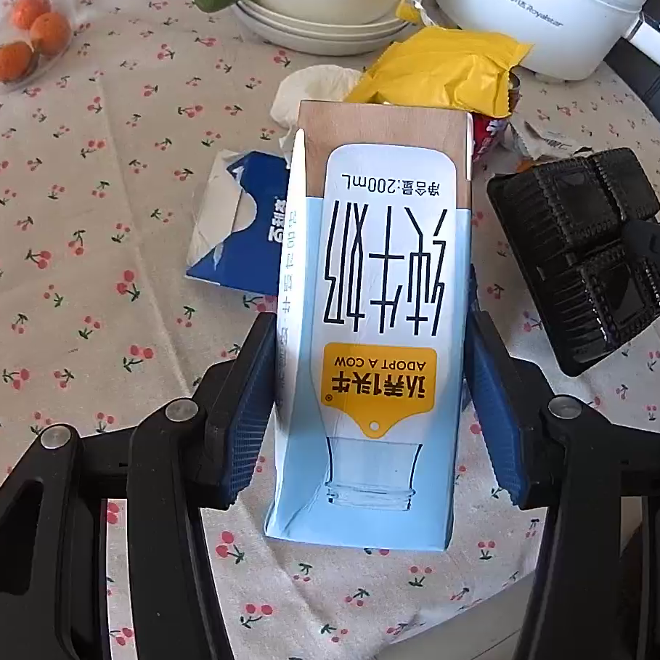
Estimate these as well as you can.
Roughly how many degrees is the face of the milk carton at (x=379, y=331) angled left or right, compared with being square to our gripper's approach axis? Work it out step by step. Normal (right, down, forward): (-0.09, 0.00, -1.00)
Fingers: (0.08, -0.51, 0.85)
Result: 0 deg.
